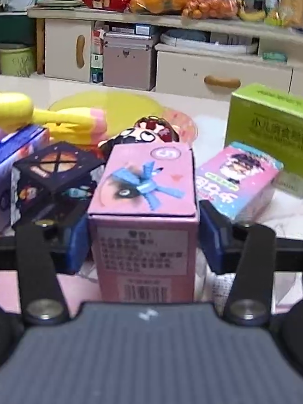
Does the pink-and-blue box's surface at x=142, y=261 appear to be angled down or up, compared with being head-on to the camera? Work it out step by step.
Normal (right, down, forward): (-0.11, 0.53, -0.84)
Result: Down.
